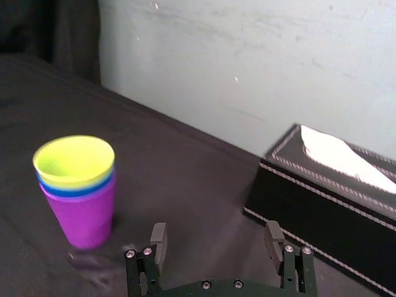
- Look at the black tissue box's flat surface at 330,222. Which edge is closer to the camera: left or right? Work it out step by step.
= Normal (right, down, forward): (-0.59, 0.39, -0.70)
Result: The right edge
